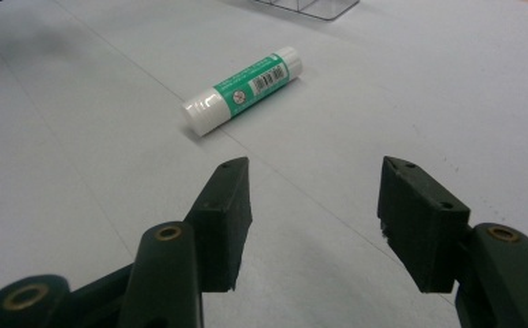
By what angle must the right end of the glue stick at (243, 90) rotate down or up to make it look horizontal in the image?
turn it 31 degrees down
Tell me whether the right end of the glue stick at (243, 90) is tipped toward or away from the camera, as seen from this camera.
away
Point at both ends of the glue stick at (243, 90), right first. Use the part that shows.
(299, 57) and (188, 123)
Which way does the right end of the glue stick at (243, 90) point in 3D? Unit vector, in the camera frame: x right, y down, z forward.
x=0.78, y=-0.56, z=0.27
